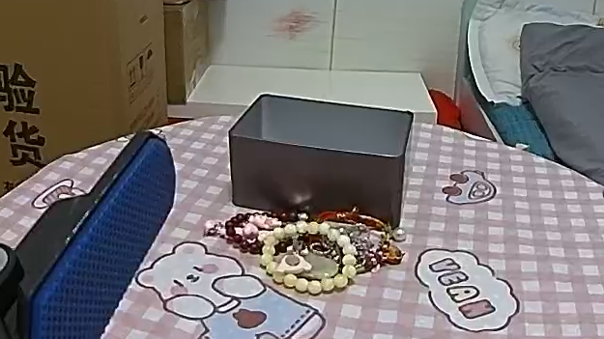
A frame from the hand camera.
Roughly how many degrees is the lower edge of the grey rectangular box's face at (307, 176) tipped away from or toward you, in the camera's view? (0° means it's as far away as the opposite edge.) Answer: Away from me by 28 degrees.
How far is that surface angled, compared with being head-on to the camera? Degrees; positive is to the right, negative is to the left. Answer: -15
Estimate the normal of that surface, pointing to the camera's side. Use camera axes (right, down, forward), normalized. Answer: x=-0.24, y=0.44, z=-0.86
